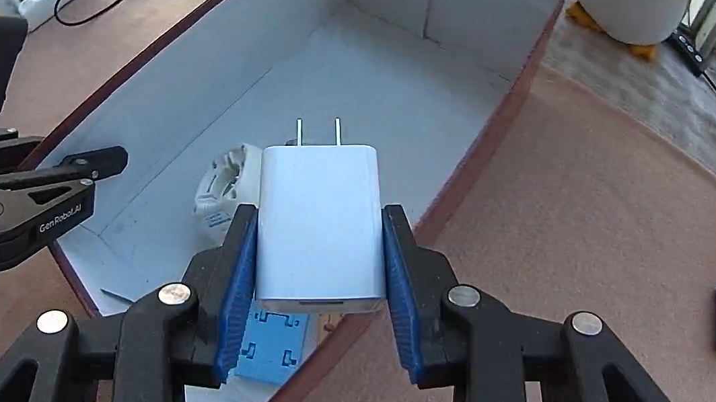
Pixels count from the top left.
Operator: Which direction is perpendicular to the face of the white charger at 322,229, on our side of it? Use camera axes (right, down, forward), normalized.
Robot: [0.11, -0.20, -0.97]
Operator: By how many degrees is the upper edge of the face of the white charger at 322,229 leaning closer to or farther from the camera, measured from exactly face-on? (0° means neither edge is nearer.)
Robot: 8° farther.
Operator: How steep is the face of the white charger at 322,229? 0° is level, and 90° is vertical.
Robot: 14°.
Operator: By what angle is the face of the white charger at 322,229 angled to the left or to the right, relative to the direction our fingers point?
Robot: 1° right.
